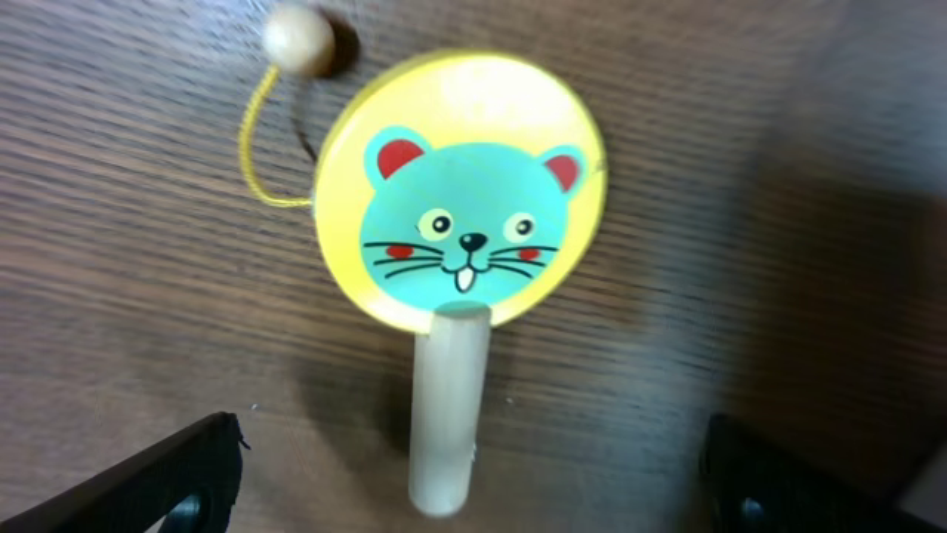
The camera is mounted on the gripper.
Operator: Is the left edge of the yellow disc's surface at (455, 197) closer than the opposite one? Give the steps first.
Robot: Normal (right, down, forward): [0.27, 0.47, -0.84]
Result: Yes.
